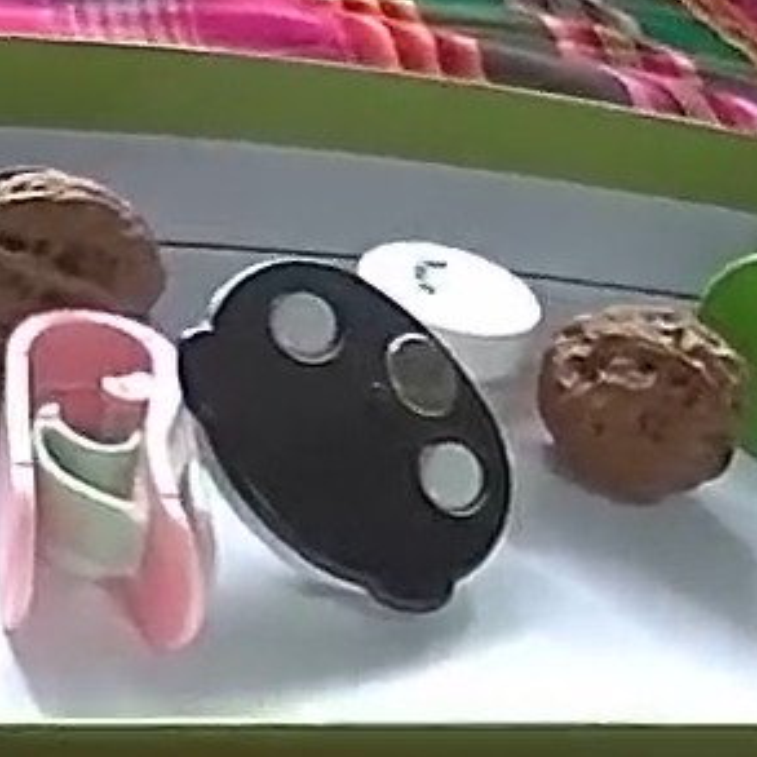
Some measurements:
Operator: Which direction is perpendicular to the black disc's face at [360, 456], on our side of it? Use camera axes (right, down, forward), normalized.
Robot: [0.56, -0.40, -0.72]
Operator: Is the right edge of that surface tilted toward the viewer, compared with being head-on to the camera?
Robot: No.
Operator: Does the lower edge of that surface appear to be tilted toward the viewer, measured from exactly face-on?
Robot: Yes.
